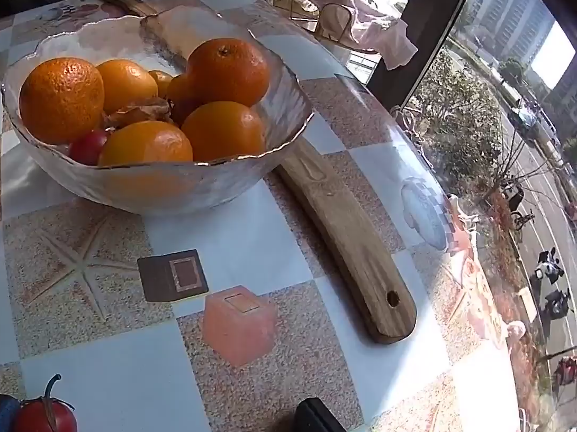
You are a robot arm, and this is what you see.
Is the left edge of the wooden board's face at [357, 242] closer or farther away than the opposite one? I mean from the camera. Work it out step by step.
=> Normal (right, down, forward): [0.33, -0.58, -0.75]
Result: closer
